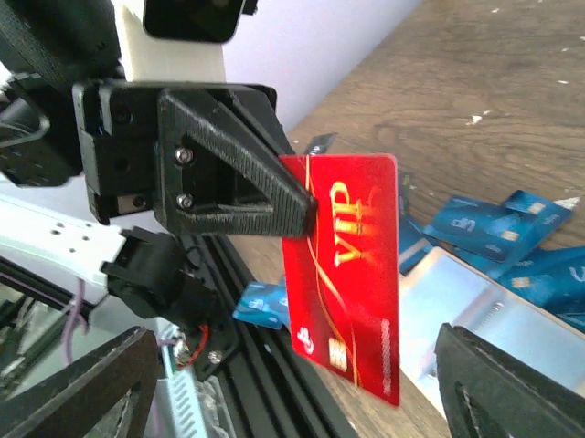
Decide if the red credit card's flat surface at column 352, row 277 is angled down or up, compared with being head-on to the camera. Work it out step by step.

Normal (right, down, forward): x=-0.74, y=0.22, z=-0.64
Result: Down.

